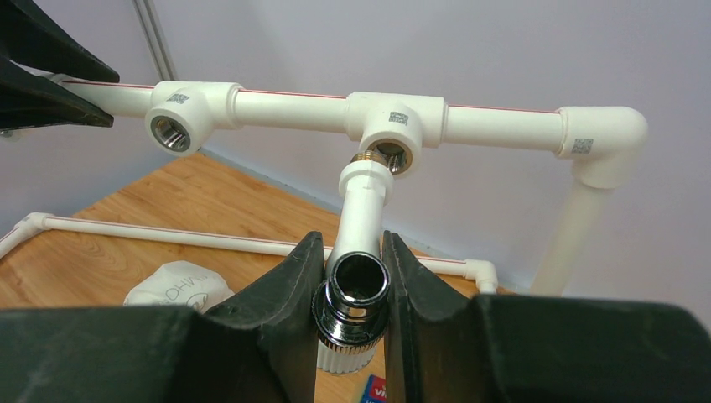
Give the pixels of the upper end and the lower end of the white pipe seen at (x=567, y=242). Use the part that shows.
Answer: (x=592, y=183) and (x=543, y=298)
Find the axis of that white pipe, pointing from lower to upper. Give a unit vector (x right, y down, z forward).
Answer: (-0.03, -0.81, -0.59)
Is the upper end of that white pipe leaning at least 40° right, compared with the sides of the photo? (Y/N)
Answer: N
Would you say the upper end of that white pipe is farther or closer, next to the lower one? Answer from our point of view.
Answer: Closer.
